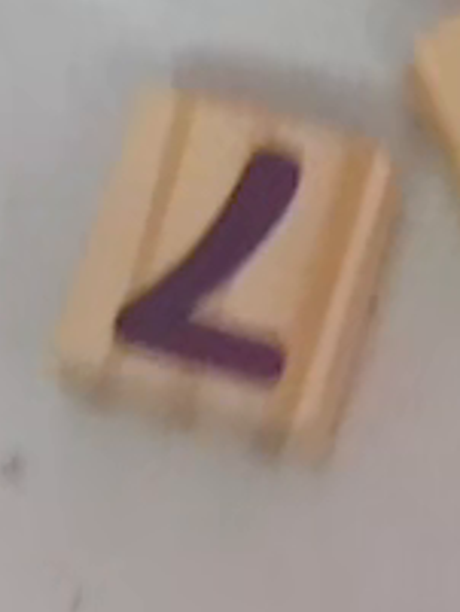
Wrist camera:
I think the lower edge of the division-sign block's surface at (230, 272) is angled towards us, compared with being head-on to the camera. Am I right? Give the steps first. Normal (right, down, forward): (-0.11, -0.37, -0.92)
Result: Yes.
